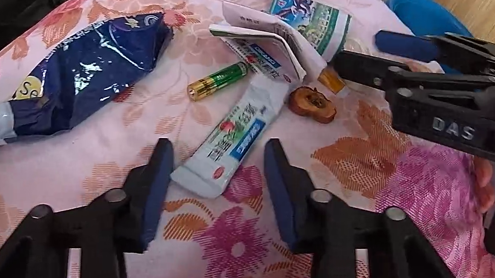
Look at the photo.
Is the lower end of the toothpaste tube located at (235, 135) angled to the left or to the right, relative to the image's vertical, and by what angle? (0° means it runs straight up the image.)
Left by 36 degrees.

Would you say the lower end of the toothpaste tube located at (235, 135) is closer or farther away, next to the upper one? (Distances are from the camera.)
Closer.

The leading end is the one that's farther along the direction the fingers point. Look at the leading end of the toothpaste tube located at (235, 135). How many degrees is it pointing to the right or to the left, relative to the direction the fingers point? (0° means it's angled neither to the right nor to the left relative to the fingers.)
Right by 36 degrees.

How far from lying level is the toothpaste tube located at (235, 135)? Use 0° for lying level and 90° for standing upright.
3 degrees.

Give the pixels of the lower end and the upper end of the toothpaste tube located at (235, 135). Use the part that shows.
(190, 194) and (278, 75)

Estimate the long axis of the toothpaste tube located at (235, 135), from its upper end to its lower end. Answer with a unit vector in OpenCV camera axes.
x=-0.47, y=0.69, z=-0.54

